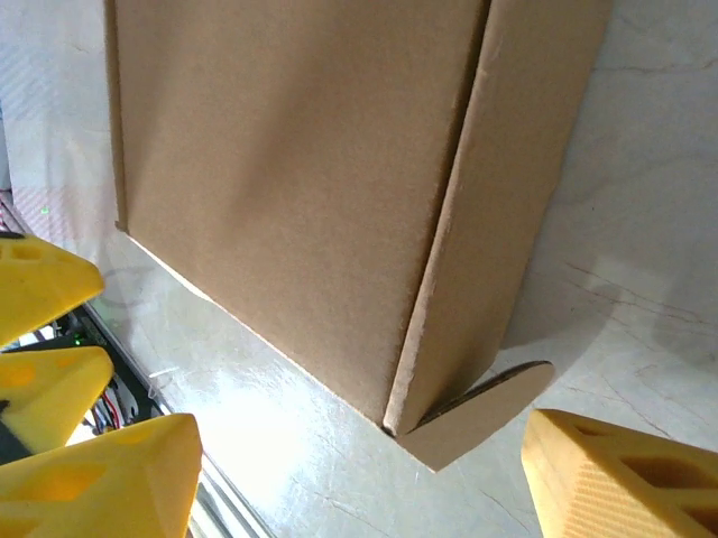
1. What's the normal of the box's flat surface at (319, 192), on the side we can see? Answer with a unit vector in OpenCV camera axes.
[-0.66, 0.17, -0.73]
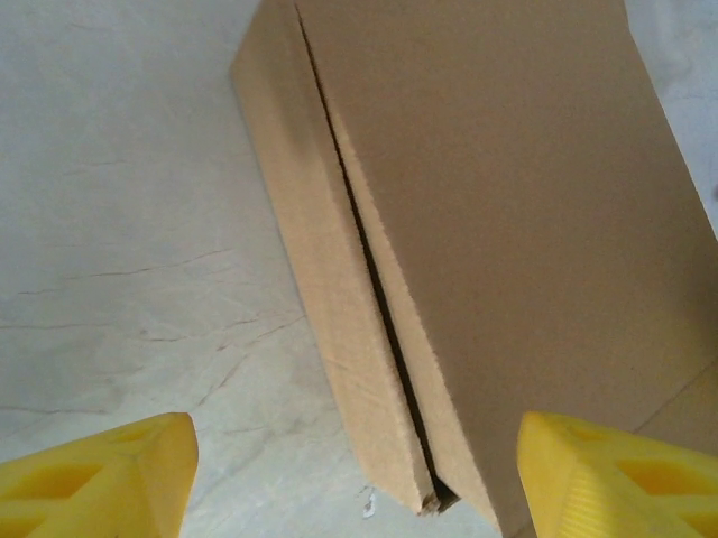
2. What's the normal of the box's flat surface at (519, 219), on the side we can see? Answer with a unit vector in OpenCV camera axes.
[0.42, -0.17, -0.89]
